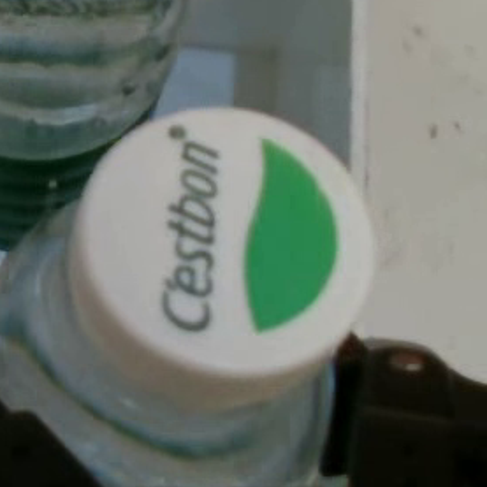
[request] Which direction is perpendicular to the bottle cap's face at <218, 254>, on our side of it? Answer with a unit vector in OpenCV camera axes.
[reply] x=0.21, y=-0.43, z=-0.88
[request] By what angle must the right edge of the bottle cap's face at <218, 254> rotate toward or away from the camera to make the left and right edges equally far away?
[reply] Turn it 12° toward the camera.
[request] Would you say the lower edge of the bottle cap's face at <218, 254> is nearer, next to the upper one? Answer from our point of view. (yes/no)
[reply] Yes.
